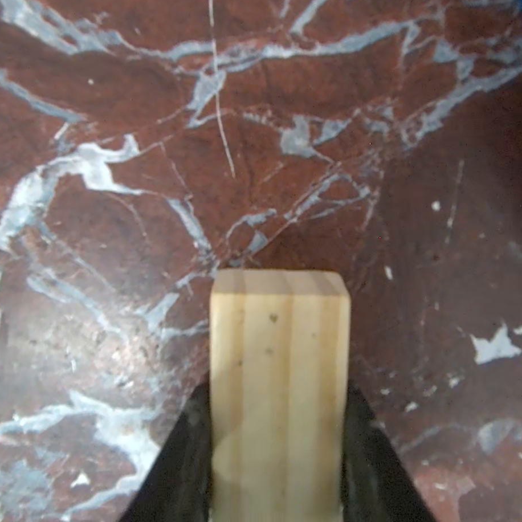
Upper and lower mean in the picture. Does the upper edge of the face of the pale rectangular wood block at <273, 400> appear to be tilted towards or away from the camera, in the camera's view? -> towards the camera
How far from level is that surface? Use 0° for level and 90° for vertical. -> 4°
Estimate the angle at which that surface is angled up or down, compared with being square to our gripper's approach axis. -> up by 23°
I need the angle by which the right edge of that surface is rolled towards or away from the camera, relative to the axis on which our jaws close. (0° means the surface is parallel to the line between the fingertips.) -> 0°
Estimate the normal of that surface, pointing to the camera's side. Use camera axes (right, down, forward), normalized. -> (-0.02, 0.26, -0.97)
